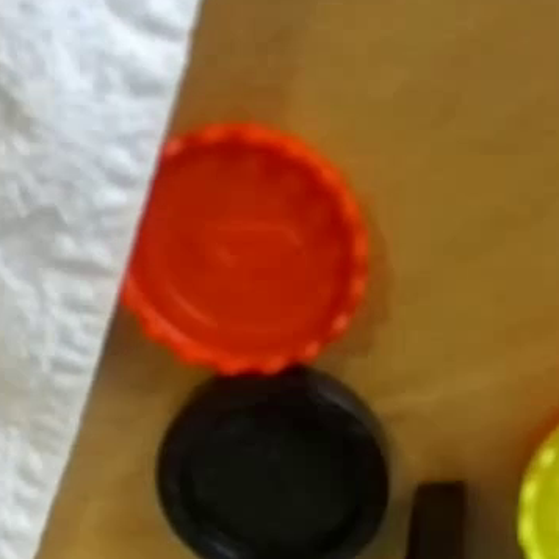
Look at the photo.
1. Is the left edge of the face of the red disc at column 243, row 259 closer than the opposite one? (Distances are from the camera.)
no
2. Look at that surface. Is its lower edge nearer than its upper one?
no
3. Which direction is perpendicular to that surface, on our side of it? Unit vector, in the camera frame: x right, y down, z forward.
(-0.13, 0.32, -0.94)
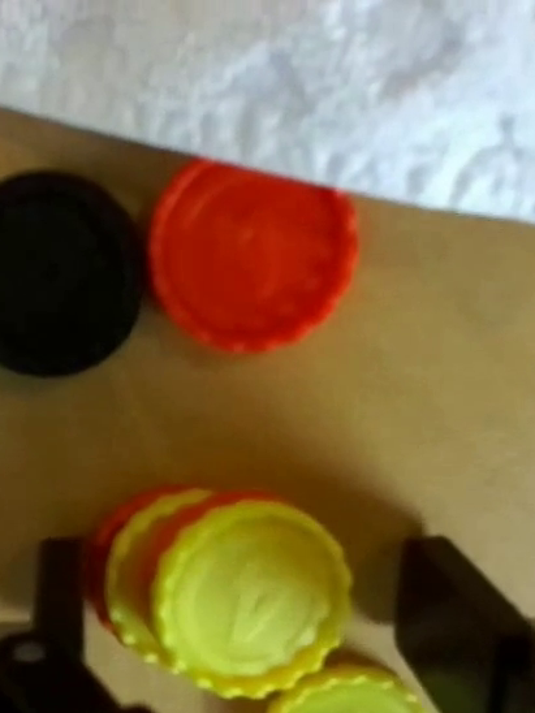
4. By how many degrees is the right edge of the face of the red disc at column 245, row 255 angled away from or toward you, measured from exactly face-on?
9° away
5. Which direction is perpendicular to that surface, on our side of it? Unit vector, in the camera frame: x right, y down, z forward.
(0.17, 0.21, -0.96)
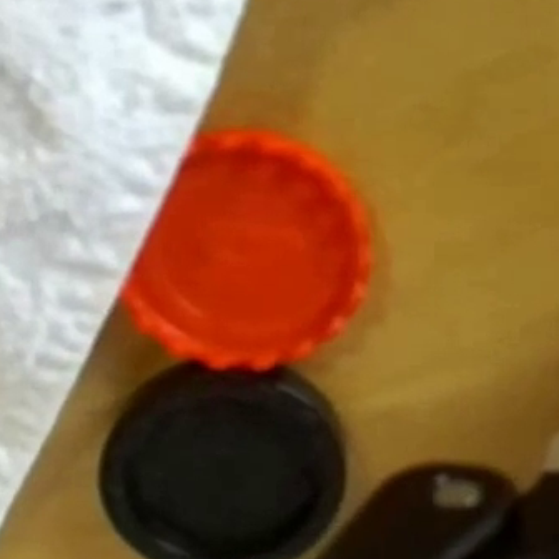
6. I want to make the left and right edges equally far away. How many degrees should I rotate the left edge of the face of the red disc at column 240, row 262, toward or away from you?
turn it 8° toward me
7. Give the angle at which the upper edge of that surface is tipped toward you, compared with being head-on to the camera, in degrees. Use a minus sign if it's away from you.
21
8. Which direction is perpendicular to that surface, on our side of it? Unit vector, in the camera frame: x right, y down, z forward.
(-0.10, 0.37, -0.93)
